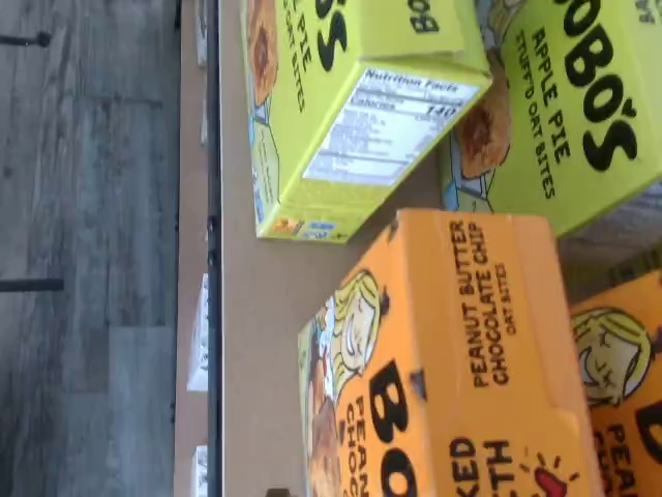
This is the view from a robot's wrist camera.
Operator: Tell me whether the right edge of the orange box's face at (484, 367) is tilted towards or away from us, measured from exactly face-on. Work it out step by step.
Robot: Normal (right, down, forward): [0.20, -0.37, -0.91]
Result: Away.
